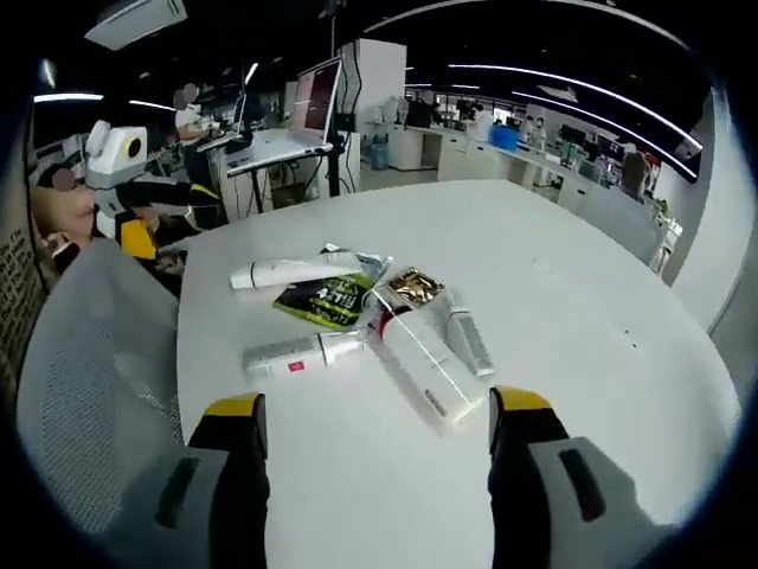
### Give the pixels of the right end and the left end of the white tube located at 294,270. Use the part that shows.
360,262 and 230,280

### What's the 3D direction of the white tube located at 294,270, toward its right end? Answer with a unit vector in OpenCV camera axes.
(0.94, -0.14, 0.32)

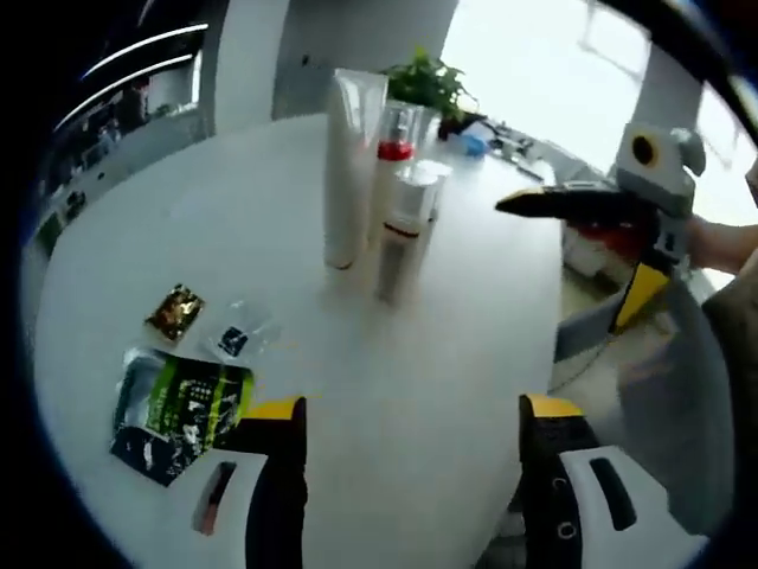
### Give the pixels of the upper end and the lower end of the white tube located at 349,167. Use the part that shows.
361,70 and 345,268

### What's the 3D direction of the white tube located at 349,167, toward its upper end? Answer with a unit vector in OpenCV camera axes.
(0.10, -0.73, -0.68)

